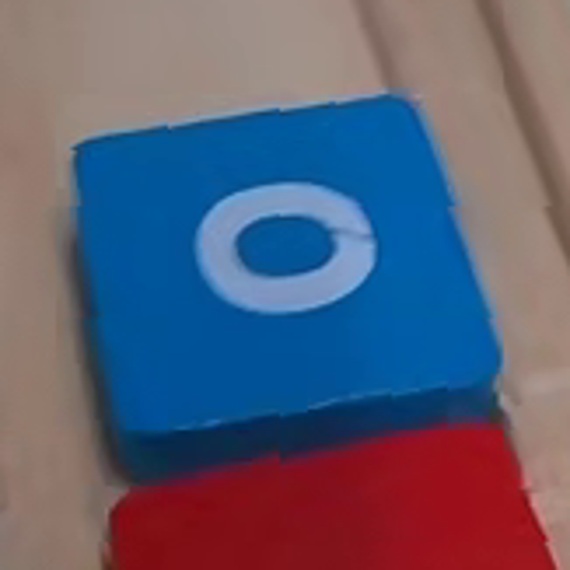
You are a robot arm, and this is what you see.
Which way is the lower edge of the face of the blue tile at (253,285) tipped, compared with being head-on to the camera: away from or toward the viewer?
toward
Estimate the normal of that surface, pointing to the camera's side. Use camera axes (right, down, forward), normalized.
[-0.08, -0.65, -0.76]
